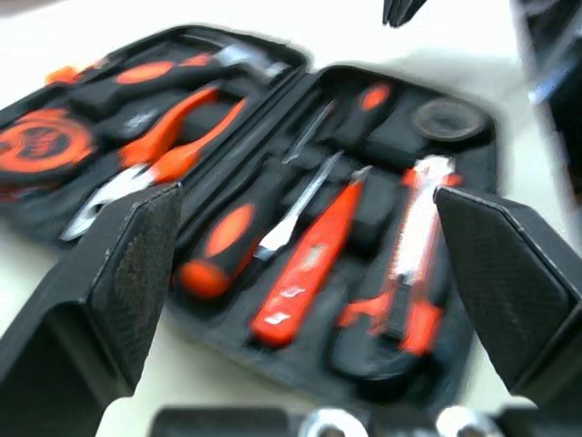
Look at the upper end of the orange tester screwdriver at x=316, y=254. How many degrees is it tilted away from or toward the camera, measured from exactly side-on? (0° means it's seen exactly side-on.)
Away from the camera by 36 deg.
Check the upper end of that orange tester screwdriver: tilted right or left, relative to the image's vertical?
Right.
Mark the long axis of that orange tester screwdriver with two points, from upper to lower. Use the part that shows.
x=367, y=166 and x=263, y=343
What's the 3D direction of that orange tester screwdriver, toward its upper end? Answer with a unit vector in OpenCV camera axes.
(0.47, -0.67, 0.58)
